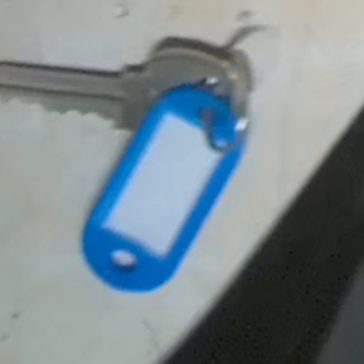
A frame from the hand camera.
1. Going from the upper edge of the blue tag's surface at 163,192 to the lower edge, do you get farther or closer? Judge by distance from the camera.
Farther
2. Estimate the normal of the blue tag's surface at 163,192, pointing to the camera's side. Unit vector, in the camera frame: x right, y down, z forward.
(-0.38, 0.59, -0.72)
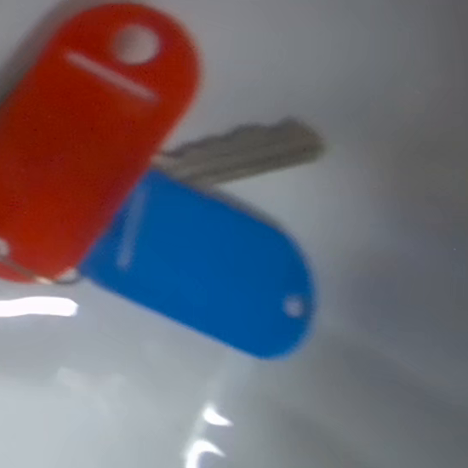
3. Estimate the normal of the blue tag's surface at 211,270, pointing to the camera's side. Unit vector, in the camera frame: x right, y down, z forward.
(0.61, 0.25, -0.76)
